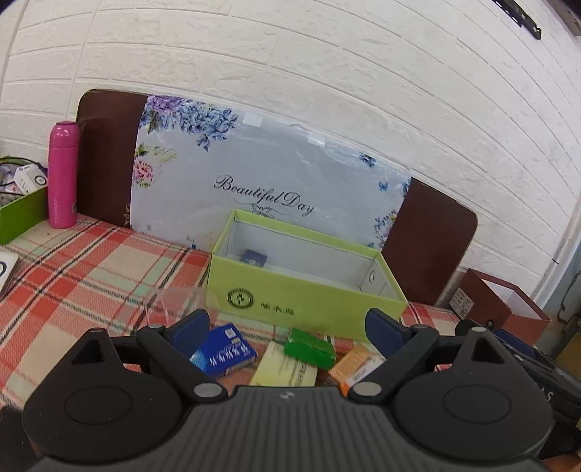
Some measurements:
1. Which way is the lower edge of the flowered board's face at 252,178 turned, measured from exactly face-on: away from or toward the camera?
Away.
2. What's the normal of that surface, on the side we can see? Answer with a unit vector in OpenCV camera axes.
[0.04, 0.42, -0.91]
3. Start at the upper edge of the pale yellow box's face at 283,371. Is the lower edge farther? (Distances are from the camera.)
No.
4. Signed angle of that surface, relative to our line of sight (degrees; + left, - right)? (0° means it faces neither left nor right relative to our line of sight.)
-21
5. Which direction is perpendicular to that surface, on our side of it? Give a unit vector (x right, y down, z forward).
[0.31, -0.86, -0.41]
